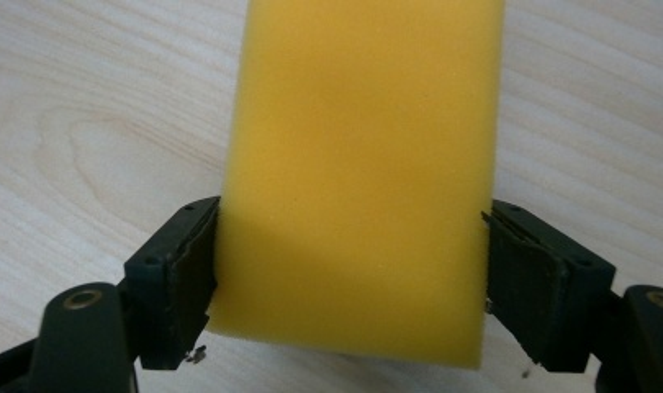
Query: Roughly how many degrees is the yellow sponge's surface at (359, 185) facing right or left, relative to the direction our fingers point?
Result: Left by 3 degrees
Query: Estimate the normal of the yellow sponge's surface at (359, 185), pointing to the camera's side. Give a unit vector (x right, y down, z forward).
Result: (0.00, -0.09, -1.00)
